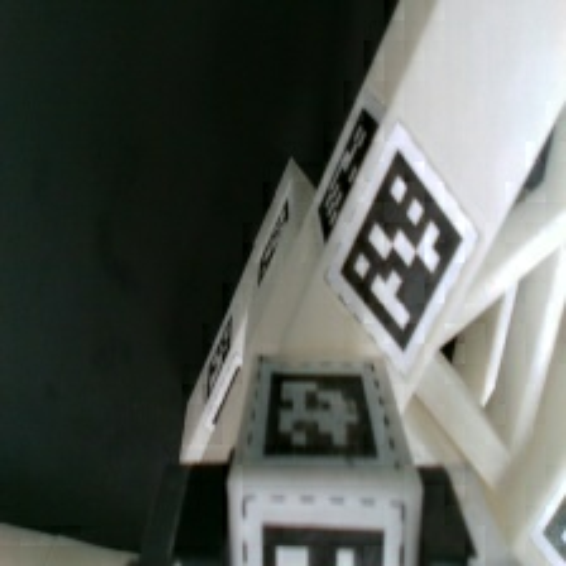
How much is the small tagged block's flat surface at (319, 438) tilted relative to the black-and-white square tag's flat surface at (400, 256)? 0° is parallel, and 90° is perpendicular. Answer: 89°
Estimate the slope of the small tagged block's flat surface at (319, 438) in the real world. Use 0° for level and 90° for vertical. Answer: 89°
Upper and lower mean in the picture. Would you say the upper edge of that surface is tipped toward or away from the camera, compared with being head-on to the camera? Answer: away from the camera
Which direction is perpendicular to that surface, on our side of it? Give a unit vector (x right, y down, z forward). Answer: x=-0.02, y=-0.94, z=-0.33
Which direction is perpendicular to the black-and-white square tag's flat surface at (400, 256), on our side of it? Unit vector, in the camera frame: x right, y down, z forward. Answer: x=0.00, y=0.34, z=-0.94
